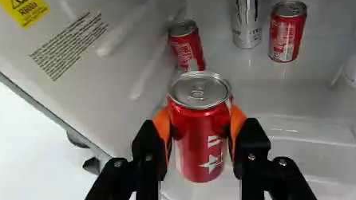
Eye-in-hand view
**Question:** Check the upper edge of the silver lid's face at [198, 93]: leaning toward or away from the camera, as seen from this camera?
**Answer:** away from the camera

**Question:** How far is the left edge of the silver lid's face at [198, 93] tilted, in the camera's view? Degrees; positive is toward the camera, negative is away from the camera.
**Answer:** -6

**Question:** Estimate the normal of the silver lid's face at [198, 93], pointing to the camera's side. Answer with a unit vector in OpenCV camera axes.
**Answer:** x=-0.14, y=-0.73, z=-0.67

